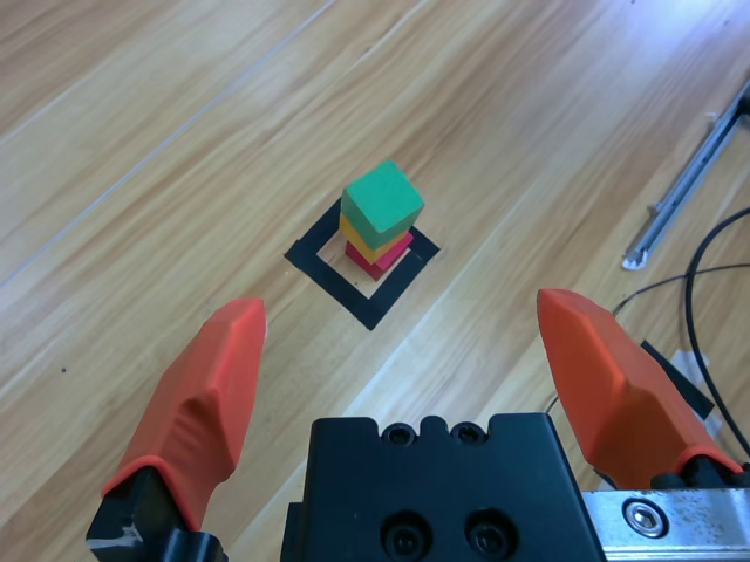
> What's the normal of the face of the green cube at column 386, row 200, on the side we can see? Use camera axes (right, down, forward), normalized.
x=0.14, y=-0.23, z=-0.96
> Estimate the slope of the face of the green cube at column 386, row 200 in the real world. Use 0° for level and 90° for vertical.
1°
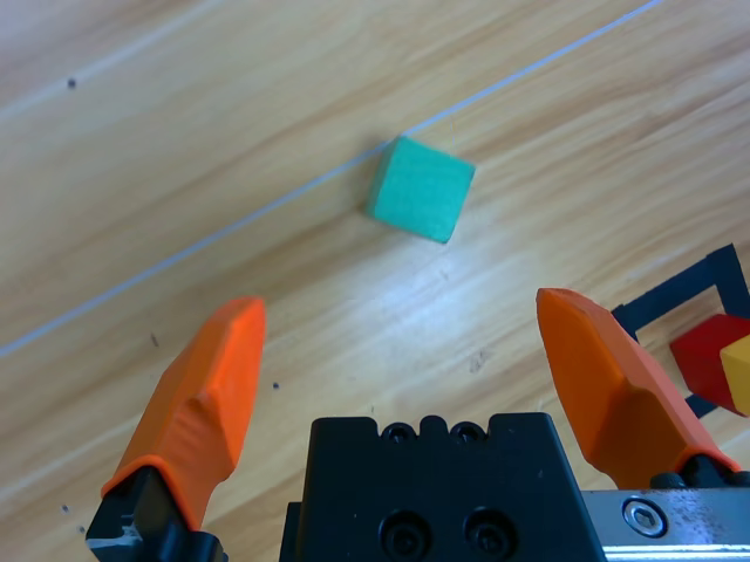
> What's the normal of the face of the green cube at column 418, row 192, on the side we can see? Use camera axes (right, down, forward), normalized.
x=0.13, y=0.15, z=-0.98
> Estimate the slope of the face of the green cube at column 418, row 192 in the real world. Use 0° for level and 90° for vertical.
1°
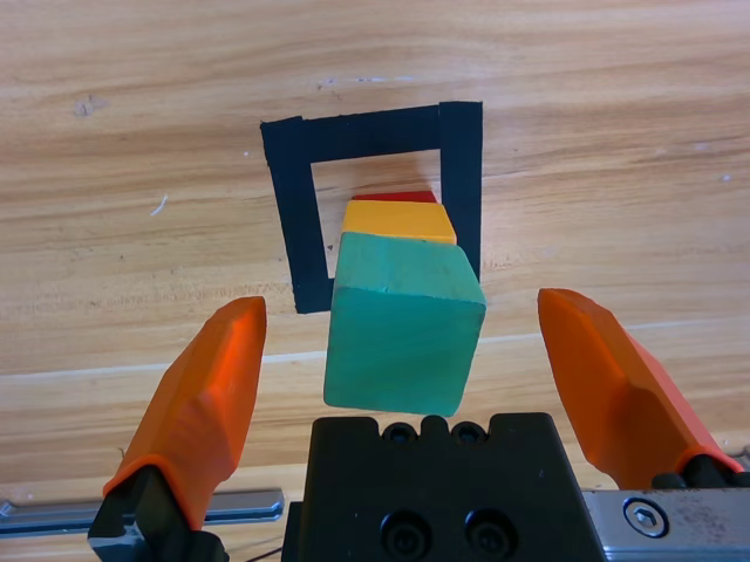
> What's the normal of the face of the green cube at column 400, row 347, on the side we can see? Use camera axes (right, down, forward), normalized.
x=-0.03, y=0.40, z=-0.92
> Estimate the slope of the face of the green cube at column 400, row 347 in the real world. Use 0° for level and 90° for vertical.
4°
